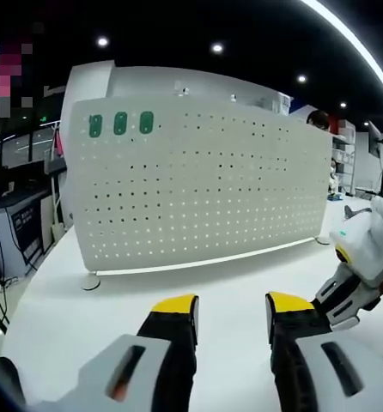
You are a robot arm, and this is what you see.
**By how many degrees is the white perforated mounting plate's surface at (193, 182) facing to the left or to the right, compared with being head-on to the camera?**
14 degrees right

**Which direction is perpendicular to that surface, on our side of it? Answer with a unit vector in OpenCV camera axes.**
x=0.23, y=0.25, z=-0.94

